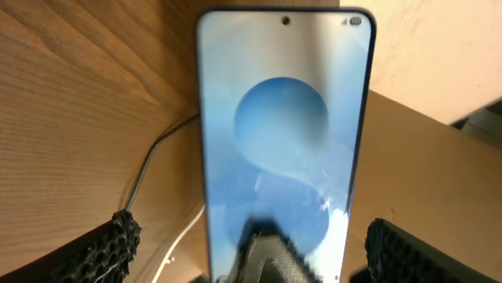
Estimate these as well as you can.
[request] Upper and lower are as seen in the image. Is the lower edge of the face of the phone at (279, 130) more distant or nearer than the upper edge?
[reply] More distant
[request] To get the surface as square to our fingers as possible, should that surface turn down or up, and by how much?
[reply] Turn it down by 7°
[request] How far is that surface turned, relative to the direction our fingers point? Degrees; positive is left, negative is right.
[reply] -1
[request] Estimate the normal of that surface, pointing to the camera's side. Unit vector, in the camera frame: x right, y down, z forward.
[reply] [0.00, 0.33, -0.94]
